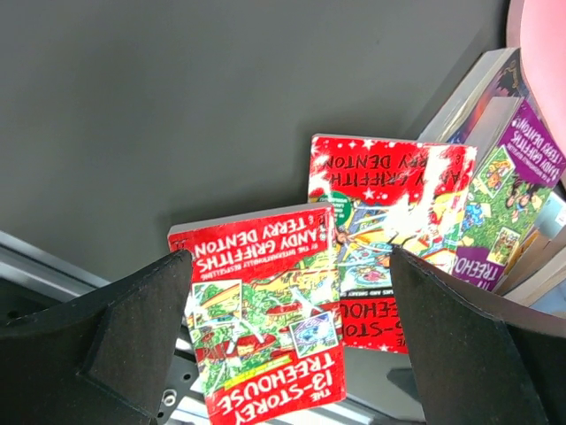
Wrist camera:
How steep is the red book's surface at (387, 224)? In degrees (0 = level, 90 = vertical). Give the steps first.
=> Normal (right, down, forward): (-0.04, 0.28, -0.96)
Up: (0.37, 0.26, -0.89)
Result: 24°
